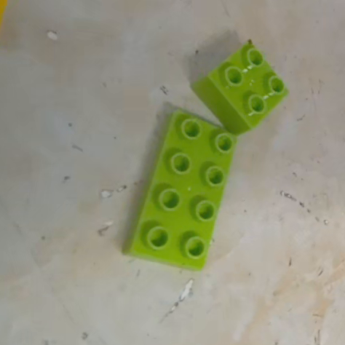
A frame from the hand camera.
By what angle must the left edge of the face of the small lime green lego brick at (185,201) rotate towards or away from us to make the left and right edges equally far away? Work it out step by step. Normal (right, down, forward): [0.39, -0.16, -0.91]
Result: Turn it 24 degrees away from us.
